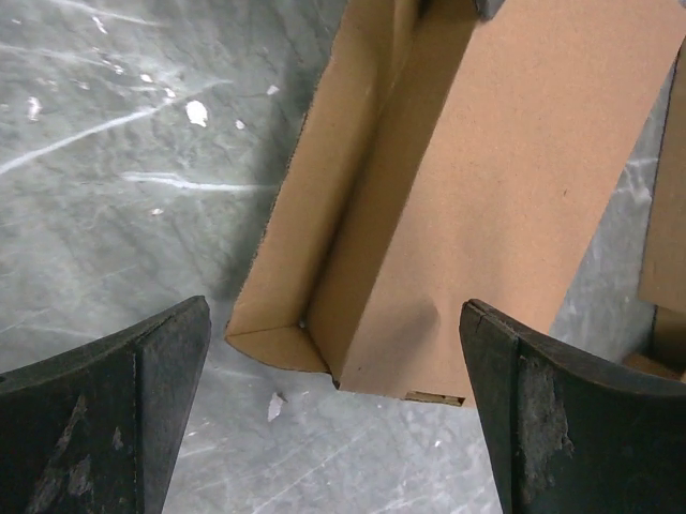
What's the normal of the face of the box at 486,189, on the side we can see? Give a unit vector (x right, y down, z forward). (0.30, 0.28, -0.91)
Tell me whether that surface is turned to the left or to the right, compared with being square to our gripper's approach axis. Right
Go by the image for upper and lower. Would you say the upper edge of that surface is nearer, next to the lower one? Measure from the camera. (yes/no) Yes
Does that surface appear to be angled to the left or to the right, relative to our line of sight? Right
